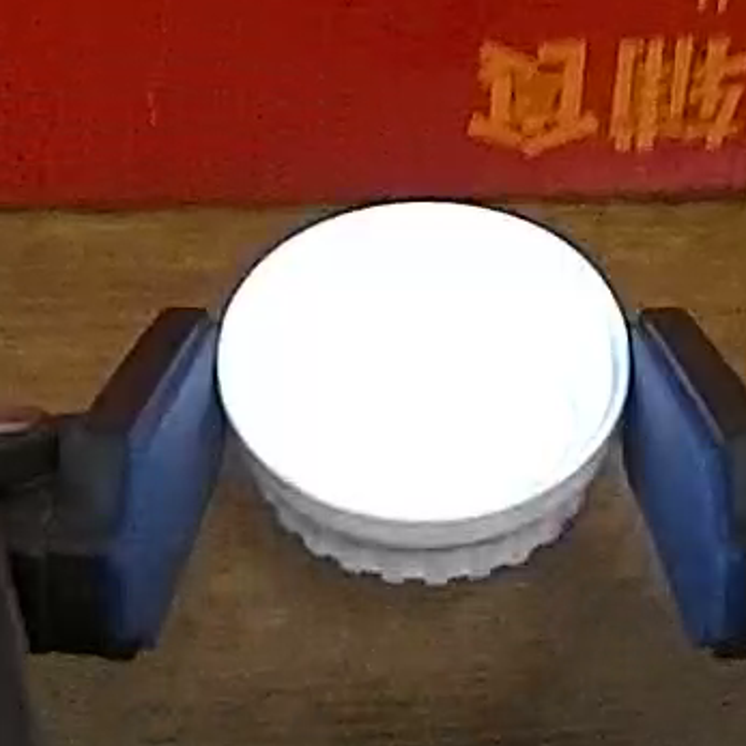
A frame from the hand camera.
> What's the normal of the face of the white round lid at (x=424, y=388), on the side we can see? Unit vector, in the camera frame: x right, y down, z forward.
[-0.08, -0.60, -0.79]
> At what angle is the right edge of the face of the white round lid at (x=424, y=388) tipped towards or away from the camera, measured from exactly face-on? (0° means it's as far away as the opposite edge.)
Towards by 4 degrees.
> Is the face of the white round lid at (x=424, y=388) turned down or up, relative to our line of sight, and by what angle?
Up by 37 degrees.
